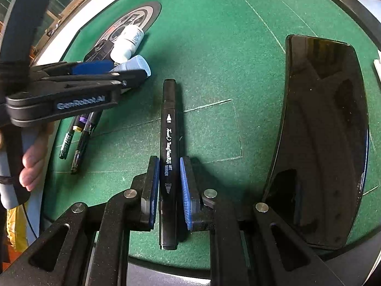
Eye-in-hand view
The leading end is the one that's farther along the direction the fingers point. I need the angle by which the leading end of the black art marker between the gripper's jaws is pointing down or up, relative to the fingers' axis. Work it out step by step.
Ends: upper (169, 79); lower (167, 249)
Axis, lower to upper (right, down, forward): x=-0.05, y=-0.92, z=0.40
Fingers: x=-0.13, y=-0.37, z=0.92
Result: 44° up

